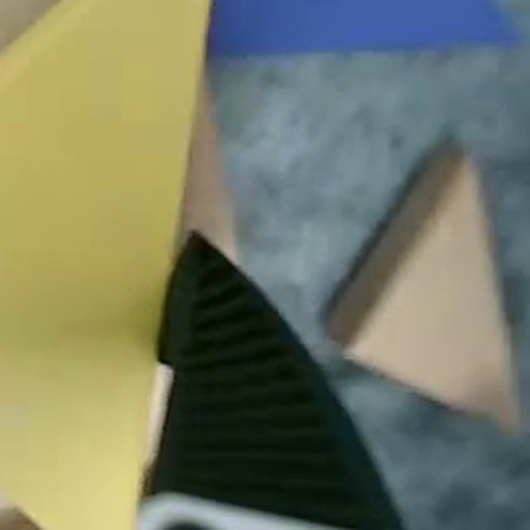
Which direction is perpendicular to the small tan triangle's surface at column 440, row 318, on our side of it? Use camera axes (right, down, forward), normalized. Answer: (0.47, 0.32, -0.83)
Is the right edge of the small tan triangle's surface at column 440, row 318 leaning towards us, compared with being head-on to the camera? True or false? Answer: false
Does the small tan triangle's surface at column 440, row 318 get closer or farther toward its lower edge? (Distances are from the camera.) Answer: farther
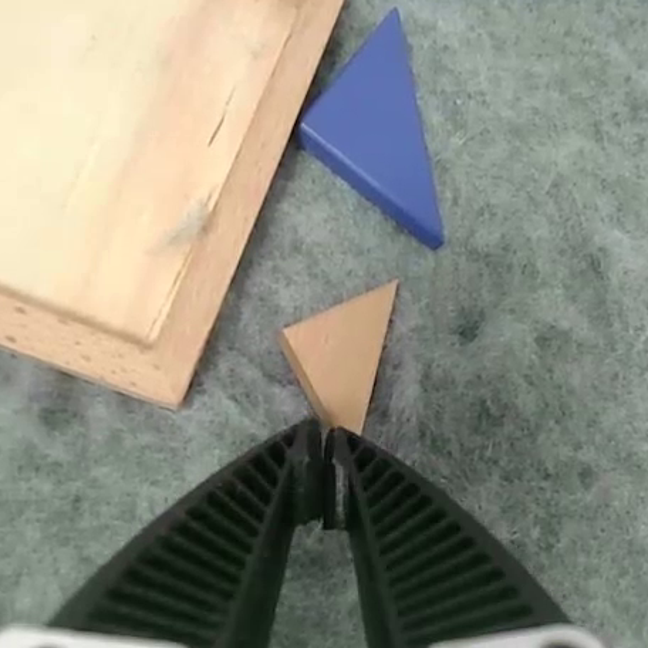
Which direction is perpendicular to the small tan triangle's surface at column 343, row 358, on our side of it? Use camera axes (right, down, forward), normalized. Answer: (0.29, -0.21, -0.93)
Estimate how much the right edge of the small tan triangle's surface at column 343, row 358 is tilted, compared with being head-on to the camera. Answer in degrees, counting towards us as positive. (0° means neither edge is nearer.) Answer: -19
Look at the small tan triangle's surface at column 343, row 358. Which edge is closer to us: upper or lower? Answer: the lower edge
